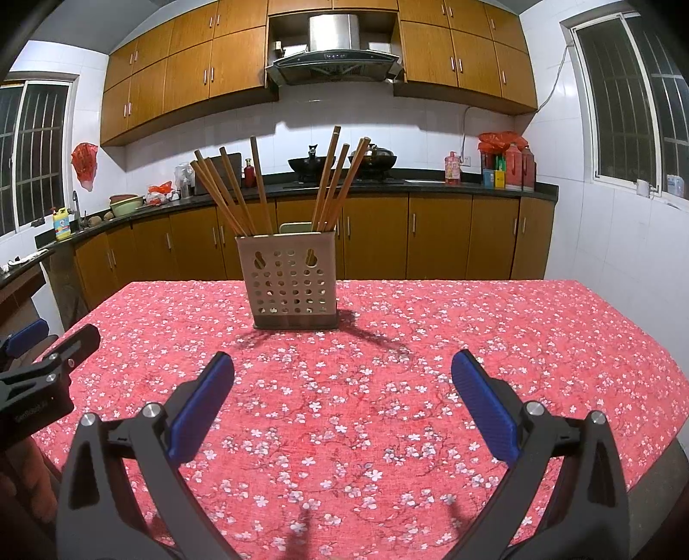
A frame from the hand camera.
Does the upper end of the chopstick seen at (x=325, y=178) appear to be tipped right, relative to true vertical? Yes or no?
yes
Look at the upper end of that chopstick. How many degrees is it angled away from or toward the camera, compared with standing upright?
toward the camera by 11 degrees
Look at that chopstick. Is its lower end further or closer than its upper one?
further
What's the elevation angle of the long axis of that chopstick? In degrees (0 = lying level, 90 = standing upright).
72 degrees
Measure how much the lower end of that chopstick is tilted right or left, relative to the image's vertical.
left by 13 degrees
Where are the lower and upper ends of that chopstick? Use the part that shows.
(x=313, y=231) and (x=338, y=125)
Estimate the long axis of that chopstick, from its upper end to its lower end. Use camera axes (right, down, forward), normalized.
(-0.24, 0.81, 0.53)
